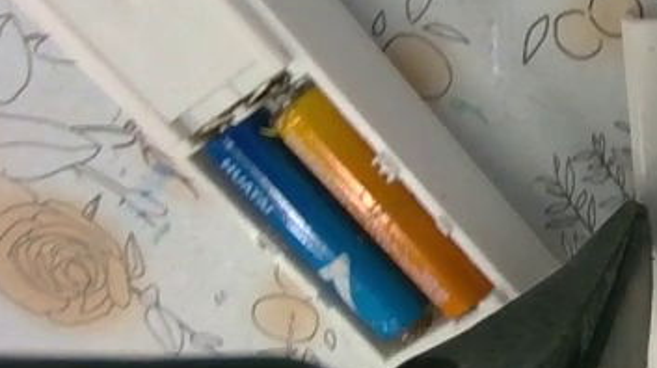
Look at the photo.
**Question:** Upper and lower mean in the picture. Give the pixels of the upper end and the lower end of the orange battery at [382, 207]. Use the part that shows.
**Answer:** [285, 101] and [474, 307]

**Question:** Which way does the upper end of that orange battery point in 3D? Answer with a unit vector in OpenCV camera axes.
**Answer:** [-0.64, -0.76, -0.11]

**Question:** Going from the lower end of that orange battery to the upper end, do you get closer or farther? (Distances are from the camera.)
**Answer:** Closer

